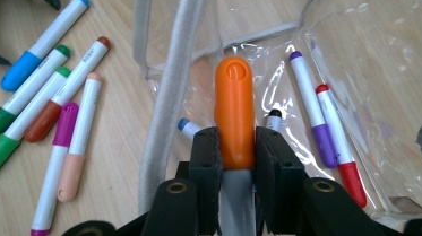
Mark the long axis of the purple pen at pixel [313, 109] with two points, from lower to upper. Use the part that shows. [332, 168] and [294, 52]
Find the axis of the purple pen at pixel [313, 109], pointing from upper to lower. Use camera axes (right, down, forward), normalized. [0.24, 0.94, -0.23]
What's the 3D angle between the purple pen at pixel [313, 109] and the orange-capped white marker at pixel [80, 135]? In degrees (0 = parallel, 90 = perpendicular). 21 deg
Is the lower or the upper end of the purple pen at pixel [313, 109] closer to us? the lower end
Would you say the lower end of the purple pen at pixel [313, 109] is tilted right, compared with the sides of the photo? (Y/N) Y
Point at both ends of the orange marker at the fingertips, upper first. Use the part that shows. [232, 56] and [239, 168]
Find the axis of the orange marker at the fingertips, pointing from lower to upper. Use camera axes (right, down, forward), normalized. [-0.03, -0.96, 0.27]
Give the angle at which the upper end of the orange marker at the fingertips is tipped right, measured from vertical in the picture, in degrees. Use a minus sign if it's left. -3
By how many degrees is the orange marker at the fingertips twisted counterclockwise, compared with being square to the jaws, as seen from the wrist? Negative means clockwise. 3
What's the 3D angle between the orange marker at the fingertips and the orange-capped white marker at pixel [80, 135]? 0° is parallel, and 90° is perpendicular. 9 deg
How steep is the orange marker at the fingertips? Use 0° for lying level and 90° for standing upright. 2 deg
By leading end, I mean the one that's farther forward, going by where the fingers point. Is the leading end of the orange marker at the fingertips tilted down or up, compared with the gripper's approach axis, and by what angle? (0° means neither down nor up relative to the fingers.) up by 59 deg
